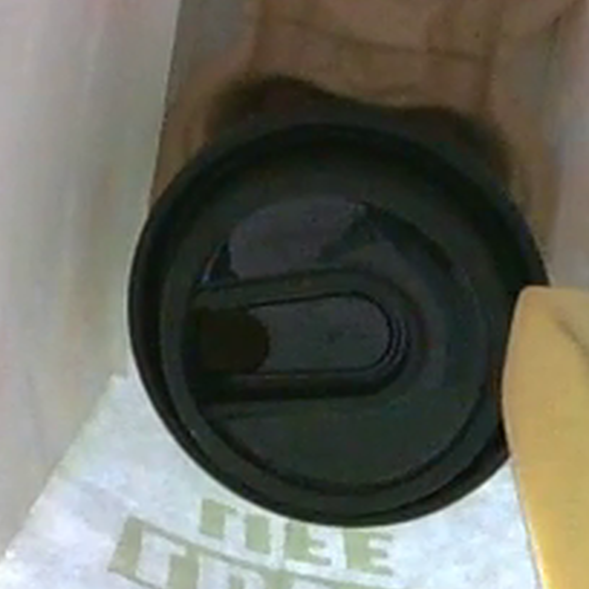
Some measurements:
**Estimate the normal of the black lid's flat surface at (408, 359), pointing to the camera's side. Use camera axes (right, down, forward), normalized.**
(-0.09, 0.24, -0.97)

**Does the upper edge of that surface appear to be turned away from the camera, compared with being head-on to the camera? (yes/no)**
no

